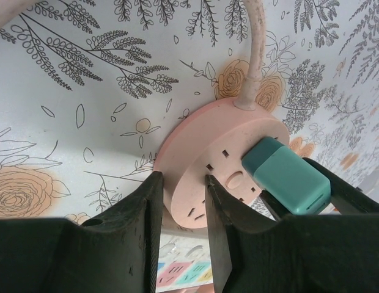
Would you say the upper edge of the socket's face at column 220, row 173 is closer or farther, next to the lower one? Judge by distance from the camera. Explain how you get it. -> Normal (right, down, forward): (0.47, 0.58, -0.67)
Result: closer
